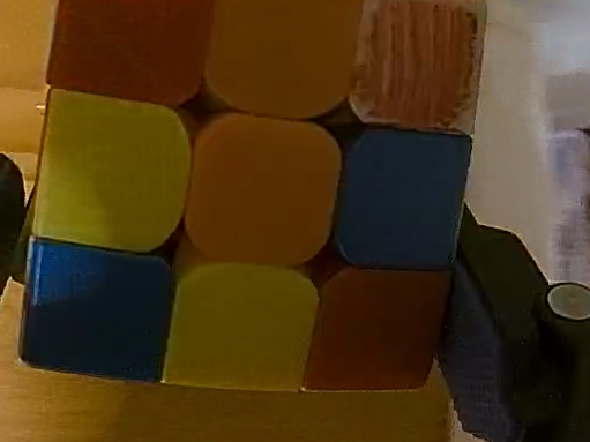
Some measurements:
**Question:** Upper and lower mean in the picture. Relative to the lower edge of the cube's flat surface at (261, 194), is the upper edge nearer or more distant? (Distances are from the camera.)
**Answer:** nearer

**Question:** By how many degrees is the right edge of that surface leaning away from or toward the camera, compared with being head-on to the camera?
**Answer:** away from the camera by 9 degrees

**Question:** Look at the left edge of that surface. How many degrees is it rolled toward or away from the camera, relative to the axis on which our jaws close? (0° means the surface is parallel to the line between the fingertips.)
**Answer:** toward the camera by 3 degrees

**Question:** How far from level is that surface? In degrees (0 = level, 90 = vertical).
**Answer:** 17 degrees

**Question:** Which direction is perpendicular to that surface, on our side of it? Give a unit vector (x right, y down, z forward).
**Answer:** x=0.20, y=0.25, z=-0.95

